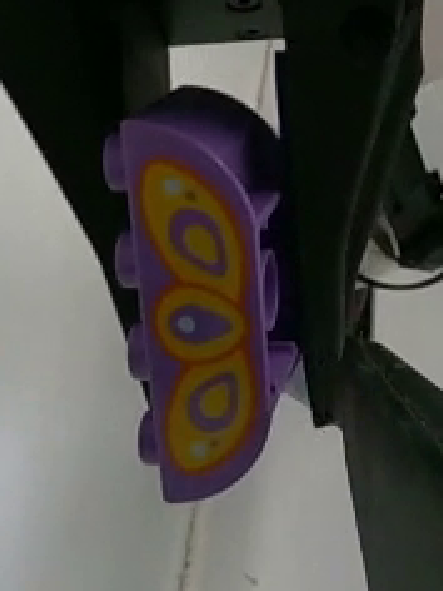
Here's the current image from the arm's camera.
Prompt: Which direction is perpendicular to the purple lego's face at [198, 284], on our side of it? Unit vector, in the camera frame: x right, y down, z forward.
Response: [-0.21, 0.38, -0.90]

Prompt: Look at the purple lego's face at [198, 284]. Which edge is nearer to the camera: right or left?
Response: Right

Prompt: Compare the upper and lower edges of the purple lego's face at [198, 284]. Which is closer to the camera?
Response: Upper

